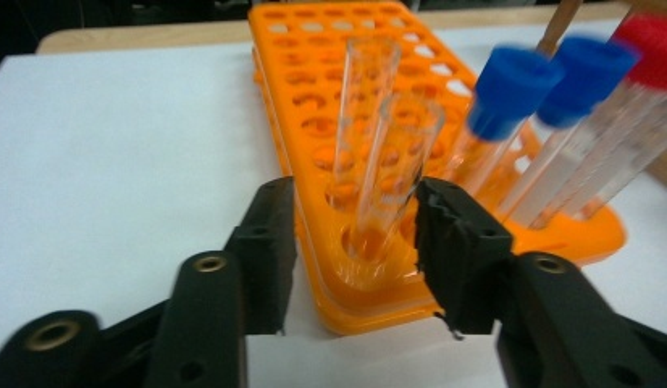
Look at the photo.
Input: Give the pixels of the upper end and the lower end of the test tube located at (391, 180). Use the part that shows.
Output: (419, 96) and (364, 261)
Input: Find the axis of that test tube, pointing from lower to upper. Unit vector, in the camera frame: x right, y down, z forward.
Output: (0.13, -0.71, -0.70)
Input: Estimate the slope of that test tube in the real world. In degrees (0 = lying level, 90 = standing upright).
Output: 86 degrees.
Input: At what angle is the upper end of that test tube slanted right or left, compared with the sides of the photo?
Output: 18 degrees right.
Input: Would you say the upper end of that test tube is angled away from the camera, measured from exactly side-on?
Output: No.
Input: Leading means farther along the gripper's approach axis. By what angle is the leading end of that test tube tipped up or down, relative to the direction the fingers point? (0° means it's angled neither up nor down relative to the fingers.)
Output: 63 degrees down.
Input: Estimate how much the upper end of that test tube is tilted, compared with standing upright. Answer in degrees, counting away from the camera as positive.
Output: 4
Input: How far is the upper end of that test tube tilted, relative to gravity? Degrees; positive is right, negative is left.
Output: 2
